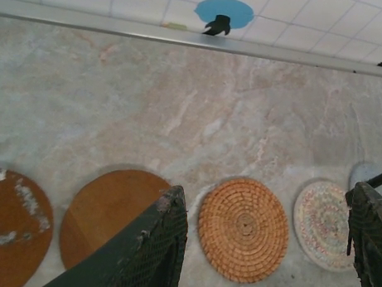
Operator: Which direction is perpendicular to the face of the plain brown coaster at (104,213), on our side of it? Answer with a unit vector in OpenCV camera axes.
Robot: (0.29, -0.37, -0.88)
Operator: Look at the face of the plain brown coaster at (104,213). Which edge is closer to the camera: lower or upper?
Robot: lower
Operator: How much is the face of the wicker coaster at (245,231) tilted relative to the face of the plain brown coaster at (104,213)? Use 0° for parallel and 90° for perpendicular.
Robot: 1°
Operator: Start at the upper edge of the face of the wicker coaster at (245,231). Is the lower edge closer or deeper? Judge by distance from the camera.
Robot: closer
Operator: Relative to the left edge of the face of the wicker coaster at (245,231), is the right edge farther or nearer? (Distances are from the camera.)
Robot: farther
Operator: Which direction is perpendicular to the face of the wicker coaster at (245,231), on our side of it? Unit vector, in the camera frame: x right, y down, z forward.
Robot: (0.29, -0.38, -0.88)
